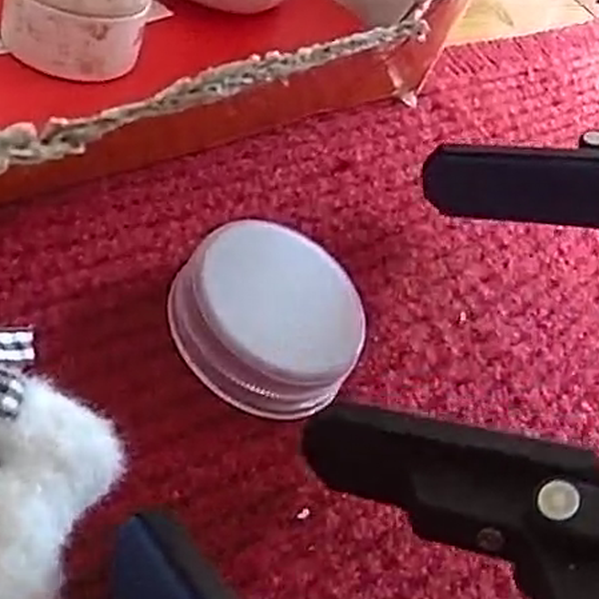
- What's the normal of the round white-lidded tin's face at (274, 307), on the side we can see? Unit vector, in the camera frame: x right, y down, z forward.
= x=0.47, y=-0.58, z=-0.67
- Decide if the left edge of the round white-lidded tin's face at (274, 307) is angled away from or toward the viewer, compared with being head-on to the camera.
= toward
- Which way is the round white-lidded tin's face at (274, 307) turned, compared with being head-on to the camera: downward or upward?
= up
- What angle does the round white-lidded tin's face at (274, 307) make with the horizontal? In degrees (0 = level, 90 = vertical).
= 2 deg
